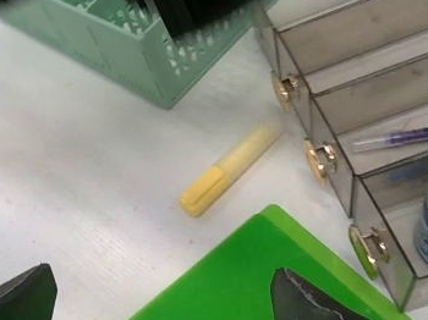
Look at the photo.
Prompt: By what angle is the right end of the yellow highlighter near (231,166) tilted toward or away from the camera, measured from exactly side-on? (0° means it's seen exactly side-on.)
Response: away by 24°

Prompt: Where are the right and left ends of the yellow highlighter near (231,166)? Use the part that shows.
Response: (280,121) and (184,210)

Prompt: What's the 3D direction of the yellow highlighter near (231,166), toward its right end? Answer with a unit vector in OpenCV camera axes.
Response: x=0.68, y=-0.62, z=0.39

